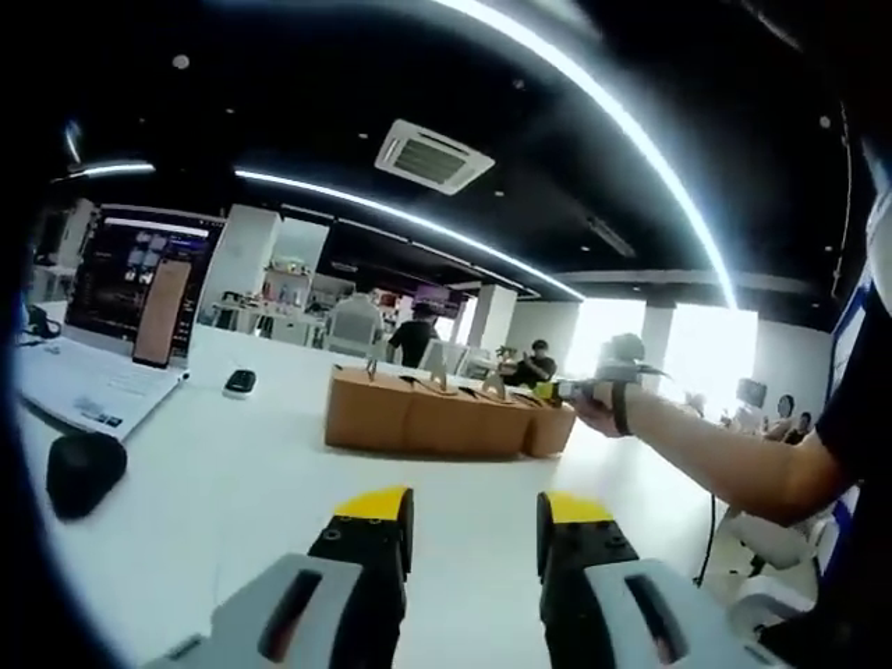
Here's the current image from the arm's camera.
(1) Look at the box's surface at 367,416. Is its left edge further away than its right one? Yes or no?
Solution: no
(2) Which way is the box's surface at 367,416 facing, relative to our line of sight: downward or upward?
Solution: downward
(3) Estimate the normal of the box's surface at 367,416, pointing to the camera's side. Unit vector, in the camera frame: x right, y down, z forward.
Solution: (0.39, 0.10, -0.91)
